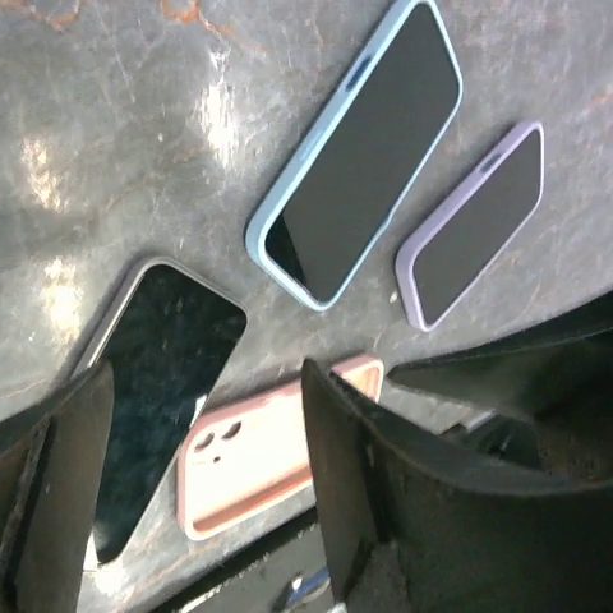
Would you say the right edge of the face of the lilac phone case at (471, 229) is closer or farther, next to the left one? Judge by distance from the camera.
Farther.

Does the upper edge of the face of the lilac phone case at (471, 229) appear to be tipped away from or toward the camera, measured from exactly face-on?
Toward.

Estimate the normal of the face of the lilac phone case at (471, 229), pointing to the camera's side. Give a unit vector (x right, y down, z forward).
[0.70, 0.33, -0.63]

